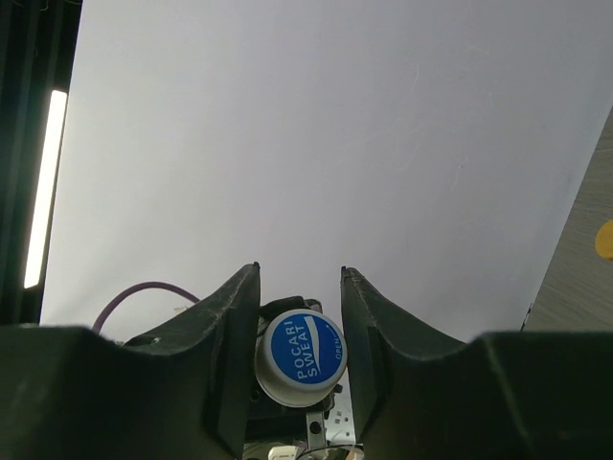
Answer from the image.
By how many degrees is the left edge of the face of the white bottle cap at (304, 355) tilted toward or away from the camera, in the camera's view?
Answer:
10 degrees toward.
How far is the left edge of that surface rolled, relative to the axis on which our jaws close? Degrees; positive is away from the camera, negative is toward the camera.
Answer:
-9
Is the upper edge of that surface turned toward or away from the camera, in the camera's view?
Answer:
Away.
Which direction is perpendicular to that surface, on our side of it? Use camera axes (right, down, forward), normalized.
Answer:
[0.16, -0.63, -0.76]
